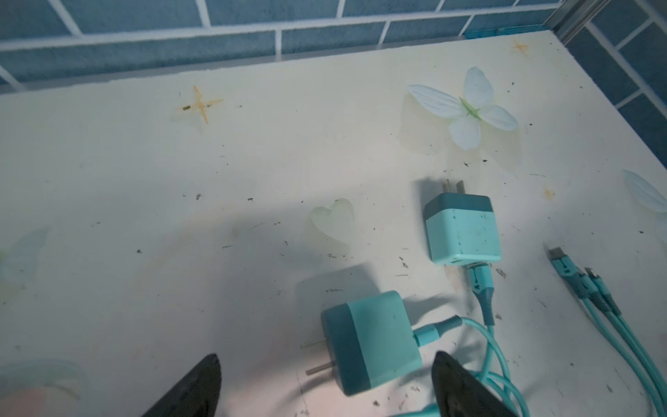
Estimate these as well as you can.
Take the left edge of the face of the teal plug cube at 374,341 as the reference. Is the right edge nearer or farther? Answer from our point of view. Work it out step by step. Normal (right, down, forward): [0.19, -0.42, -0.89]
Result: Farther.
